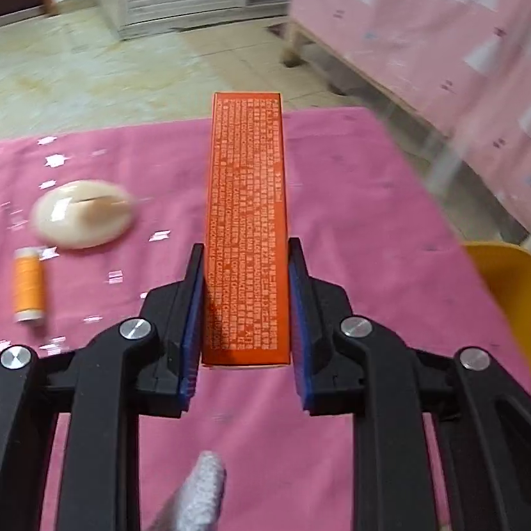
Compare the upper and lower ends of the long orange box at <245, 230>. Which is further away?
The upper end

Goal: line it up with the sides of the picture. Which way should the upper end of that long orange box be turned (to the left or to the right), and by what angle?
Turn it to the left by 1°

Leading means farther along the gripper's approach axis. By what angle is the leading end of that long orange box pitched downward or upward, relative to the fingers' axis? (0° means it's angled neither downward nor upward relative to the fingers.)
Upward by 45°

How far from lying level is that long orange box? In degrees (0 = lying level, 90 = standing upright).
17°

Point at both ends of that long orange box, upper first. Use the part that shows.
<247, 91> and <244, 367>

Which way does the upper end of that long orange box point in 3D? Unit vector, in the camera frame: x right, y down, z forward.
x=-0.01, y=-0.97, z=0.25

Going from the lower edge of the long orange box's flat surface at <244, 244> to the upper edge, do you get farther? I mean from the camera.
Yes

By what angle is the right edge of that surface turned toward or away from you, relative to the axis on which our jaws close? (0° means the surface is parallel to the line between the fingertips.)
Toward me by 2°

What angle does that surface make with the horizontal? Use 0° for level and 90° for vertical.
18°

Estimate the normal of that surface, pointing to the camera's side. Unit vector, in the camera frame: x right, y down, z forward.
x=0.03, y=-0.25, z=-0.97

